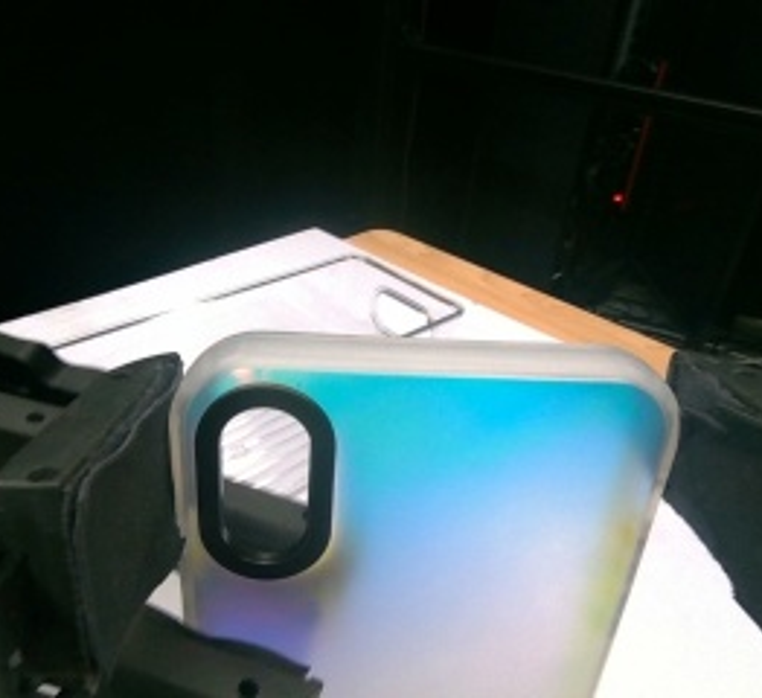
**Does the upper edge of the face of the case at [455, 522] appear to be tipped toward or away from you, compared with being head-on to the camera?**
Toward

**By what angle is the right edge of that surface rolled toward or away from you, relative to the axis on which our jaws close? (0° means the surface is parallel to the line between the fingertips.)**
Away by 1°

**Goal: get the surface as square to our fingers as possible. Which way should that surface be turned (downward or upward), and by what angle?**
Turn it up by 1°

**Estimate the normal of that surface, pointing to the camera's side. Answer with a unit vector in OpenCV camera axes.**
x=0.04, y=0.33, z=-0.94

